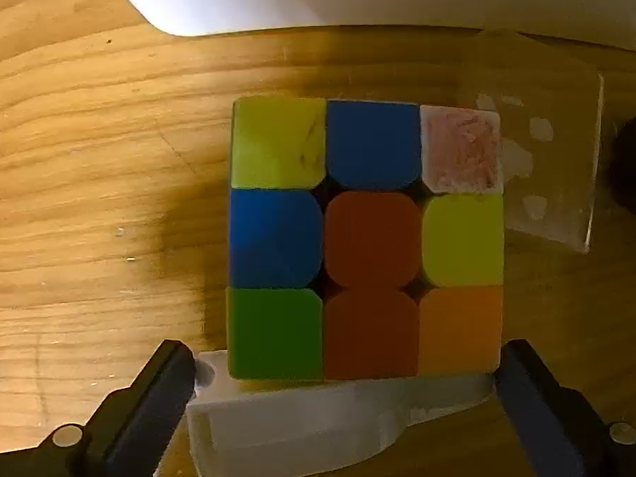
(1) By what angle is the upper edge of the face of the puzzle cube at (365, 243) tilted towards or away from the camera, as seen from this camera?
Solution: towards the camera by 1 degree
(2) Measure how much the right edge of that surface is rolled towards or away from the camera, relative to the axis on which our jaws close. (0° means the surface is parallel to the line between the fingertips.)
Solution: away from the camera by 4 degrees
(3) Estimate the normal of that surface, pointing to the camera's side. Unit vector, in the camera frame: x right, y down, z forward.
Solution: x=0.03, y=0.00, z=-1.00
